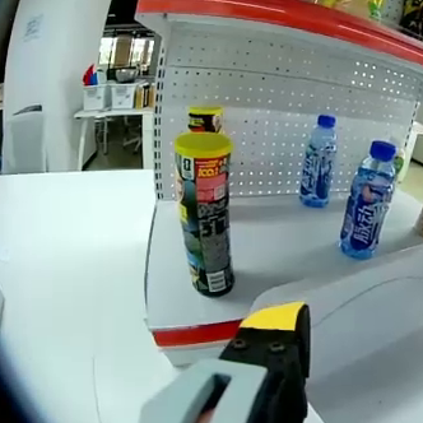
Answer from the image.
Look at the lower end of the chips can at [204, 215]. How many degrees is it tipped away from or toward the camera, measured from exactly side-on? Away from the camera by 35 deg.
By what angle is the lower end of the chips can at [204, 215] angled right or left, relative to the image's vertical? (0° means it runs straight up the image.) Right by 5 deg.
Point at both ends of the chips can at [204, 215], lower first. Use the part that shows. [216, 296] and [202, 133]
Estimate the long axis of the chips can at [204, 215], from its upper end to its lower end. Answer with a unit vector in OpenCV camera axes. [0.04, 0.85, 0.52]
